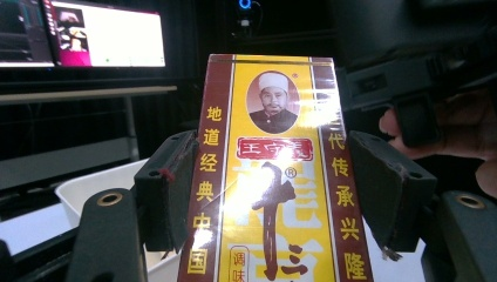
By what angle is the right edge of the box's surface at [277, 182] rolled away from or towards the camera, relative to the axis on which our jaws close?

Away by 1°

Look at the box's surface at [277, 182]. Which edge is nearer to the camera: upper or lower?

Lower

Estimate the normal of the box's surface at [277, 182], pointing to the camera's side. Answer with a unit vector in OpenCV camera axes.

(0.02, -0.50, -0.87)

